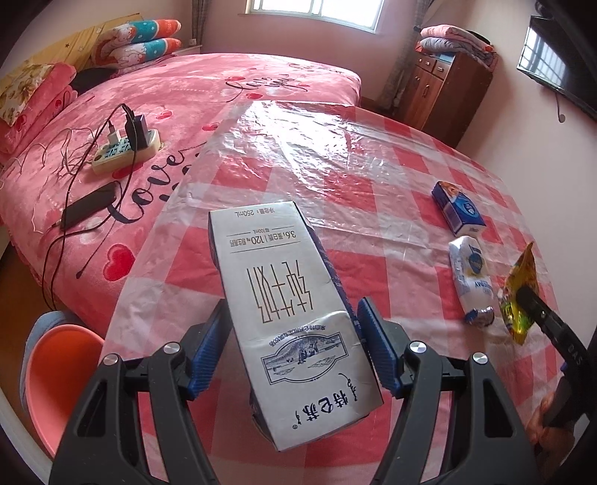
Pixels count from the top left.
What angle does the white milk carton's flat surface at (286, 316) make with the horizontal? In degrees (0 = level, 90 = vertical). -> 3°
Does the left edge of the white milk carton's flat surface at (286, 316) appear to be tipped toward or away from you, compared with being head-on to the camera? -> Toward
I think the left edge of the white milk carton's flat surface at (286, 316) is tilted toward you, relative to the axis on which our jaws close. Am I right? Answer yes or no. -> Yes
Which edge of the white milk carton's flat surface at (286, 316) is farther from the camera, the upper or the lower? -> Upper
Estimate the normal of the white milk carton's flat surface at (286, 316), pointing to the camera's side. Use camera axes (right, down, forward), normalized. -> x=0.19, y=-0.57, z=-0.80
